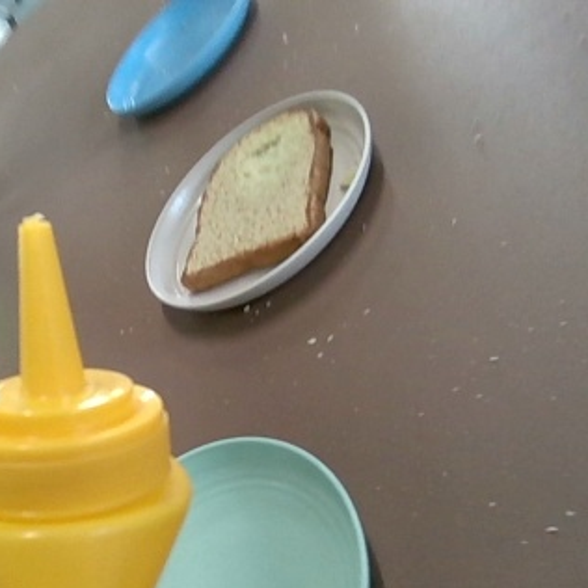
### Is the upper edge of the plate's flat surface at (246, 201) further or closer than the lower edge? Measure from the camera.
further

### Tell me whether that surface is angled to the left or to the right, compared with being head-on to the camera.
left

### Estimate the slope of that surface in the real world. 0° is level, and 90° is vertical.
1°

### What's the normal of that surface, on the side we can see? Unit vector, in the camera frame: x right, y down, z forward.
x=-0.54, y=-0.58, z=-0.61

